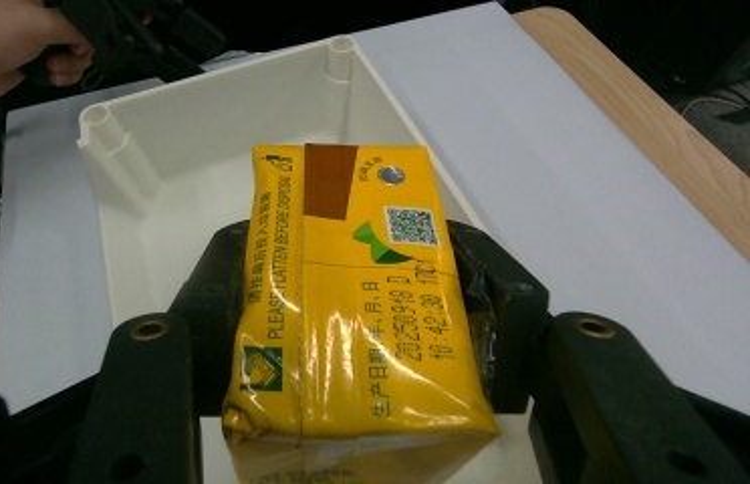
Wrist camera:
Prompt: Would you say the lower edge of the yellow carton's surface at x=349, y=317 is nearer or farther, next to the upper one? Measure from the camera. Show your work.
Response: Normal (right, down, forward): (0.13, -0.54, -0.83)
Result: Nearer.

